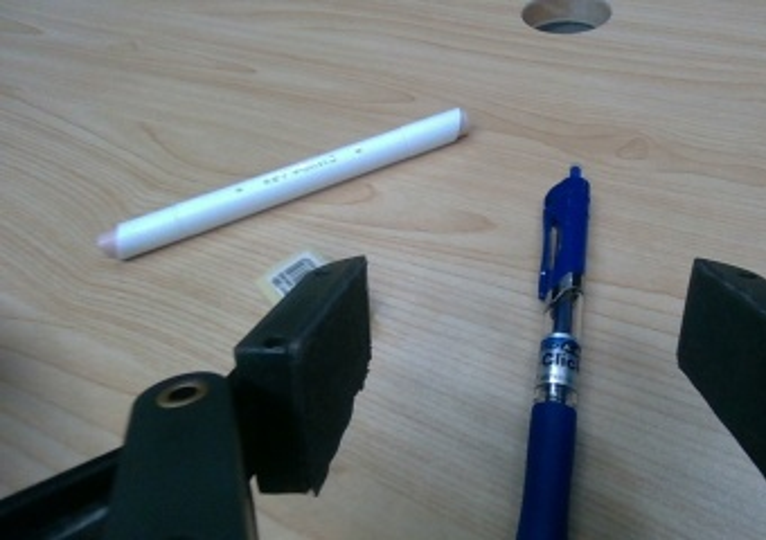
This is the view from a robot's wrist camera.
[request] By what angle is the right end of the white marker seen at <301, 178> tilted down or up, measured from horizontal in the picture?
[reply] up by 20 deg
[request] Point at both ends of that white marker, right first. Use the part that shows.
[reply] <467, 118> and <103, 250>
